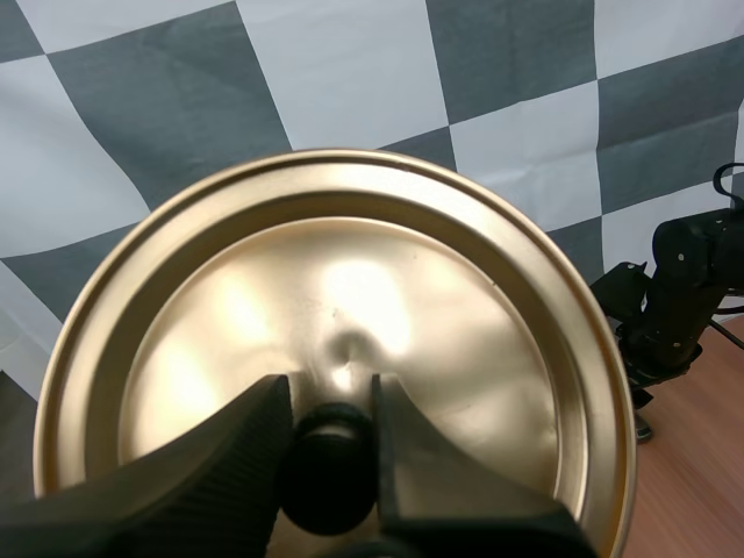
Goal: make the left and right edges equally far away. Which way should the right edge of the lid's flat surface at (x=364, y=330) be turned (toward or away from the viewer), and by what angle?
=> turn it away from the viewer by 1°
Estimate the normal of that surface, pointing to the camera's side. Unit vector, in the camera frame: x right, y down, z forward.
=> x=0.00, y=-0.14, z=-0.99
